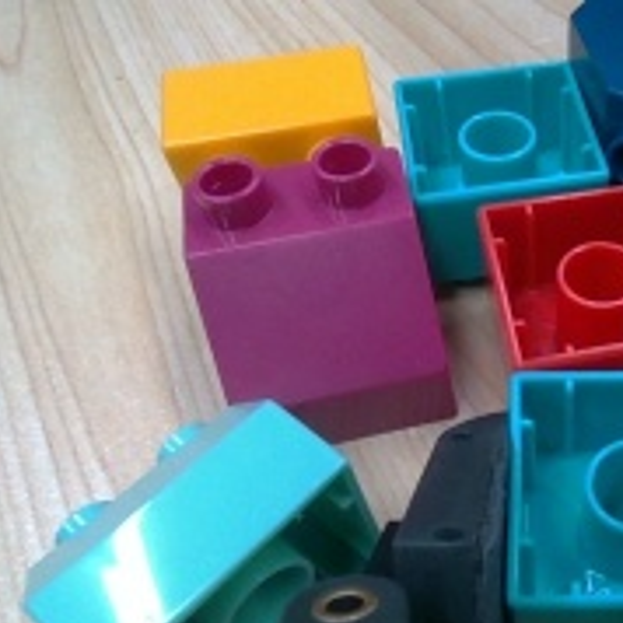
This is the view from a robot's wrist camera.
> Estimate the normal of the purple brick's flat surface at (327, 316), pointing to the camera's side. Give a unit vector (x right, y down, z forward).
[-0.11, 0.09, -0.99]
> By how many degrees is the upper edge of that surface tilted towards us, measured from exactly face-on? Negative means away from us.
6
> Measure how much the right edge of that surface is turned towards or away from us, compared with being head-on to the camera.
5 degrees towards
